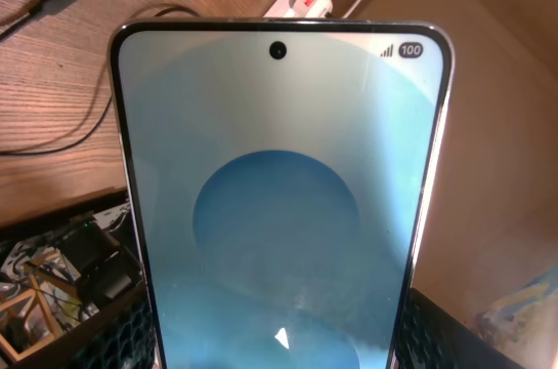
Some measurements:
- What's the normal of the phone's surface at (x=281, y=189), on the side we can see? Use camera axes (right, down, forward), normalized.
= (-0.05, 0.37, -0.93)
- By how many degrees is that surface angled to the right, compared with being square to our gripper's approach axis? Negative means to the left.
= -3
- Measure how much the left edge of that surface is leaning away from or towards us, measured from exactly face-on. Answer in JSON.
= {"direction": "away", "degrees": 3}
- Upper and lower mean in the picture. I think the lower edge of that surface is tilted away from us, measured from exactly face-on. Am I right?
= yes
